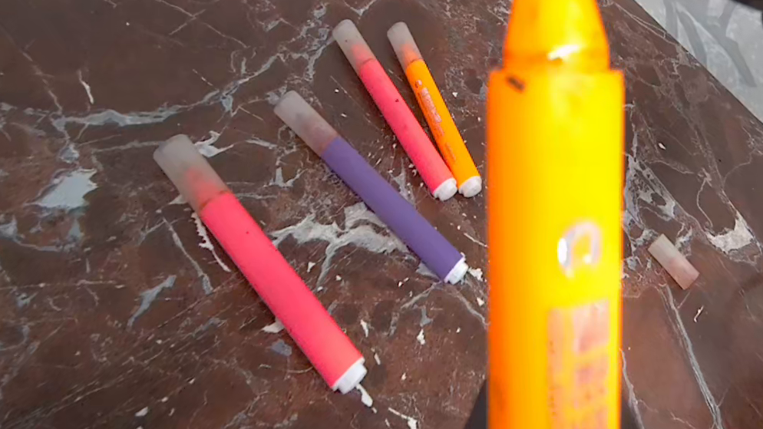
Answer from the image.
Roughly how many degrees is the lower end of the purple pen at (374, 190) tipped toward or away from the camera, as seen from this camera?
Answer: 16 degrees toward
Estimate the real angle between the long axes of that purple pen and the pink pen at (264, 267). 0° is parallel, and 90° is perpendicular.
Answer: 4 degrees
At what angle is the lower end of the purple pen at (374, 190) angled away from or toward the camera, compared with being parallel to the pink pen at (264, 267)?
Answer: 1 degree away
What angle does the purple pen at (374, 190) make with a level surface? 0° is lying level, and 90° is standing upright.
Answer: 0 degrees
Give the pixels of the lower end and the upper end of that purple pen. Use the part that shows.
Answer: (461, 278) and (281, 97)
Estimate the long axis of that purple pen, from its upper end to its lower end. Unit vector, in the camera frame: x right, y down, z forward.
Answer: (0.70, 0.68, -0.22)
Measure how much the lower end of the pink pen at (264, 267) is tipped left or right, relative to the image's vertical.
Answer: 38 degrees right
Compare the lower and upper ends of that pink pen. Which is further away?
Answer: upper
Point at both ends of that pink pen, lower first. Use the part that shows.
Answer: (358, 385) and (165, 141)
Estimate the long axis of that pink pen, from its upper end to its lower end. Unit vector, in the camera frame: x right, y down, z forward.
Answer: (0.64, 0.73, -0.24)
